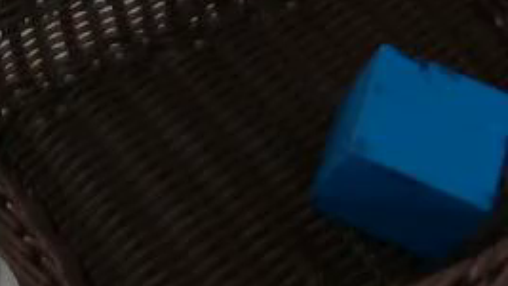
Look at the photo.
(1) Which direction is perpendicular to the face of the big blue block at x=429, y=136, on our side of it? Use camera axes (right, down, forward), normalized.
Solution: x=0.24, y=-0.42, z=-0.87
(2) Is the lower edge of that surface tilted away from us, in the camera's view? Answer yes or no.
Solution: No
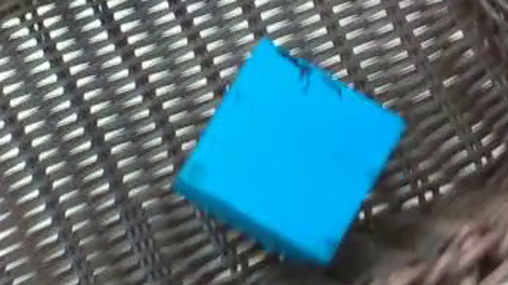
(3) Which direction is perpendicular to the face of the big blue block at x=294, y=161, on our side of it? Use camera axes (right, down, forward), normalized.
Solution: x=0.13, y=-0.18, z=-0.97
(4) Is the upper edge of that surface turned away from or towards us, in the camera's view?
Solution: Away
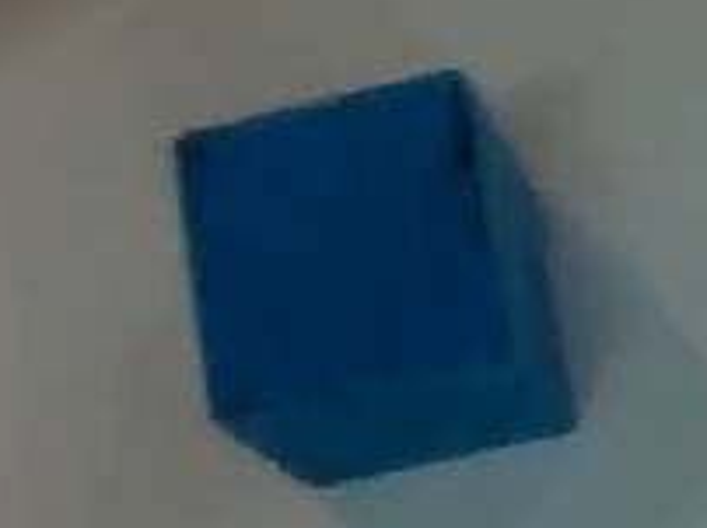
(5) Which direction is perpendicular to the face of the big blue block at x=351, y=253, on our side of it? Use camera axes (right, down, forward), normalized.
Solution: x=-0.28, y=-0.30, z=-0.91
